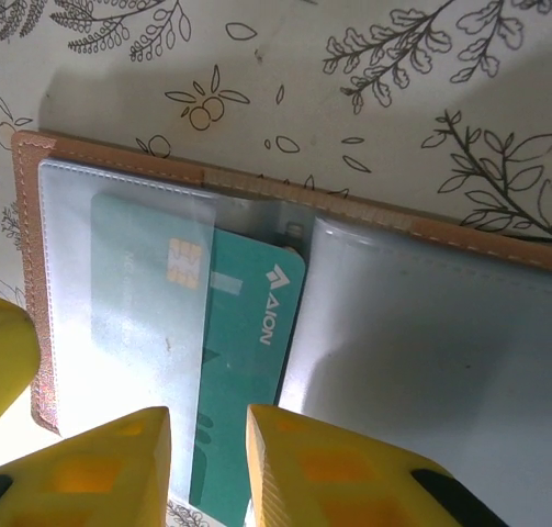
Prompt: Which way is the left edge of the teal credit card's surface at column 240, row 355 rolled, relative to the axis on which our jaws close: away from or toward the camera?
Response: away from the camera

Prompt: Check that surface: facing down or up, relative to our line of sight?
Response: down

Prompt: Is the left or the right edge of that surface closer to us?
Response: the right edge

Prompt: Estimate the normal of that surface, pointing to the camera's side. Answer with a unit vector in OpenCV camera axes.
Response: x=-0.29, y=0.36, z=-0.89

